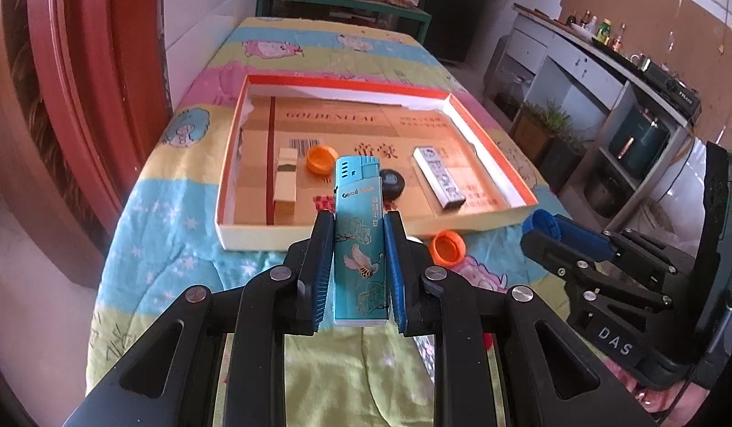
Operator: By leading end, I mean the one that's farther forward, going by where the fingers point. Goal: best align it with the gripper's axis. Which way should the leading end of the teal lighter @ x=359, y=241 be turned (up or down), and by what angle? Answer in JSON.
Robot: {"turn": "down", "degrees": 36}
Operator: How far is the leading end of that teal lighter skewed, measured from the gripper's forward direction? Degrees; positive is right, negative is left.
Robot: -2
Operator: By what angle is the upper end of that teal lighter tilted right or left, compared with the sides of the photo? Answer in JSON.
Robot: {"direction": "left", "degrees": 2}
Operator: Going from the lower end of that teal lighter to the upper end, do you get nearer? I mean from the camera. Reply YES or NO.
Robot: NO
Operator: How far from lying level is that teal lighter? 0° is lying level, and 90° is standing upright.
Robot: 13 degrees
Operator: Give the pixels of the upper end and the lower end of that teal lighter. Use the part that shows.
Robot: x=356, y=156 and x=362, y=326
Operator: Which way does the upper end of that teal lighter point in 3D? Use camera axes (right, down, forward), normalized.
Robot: (-0.04, -0.90, 0.43)
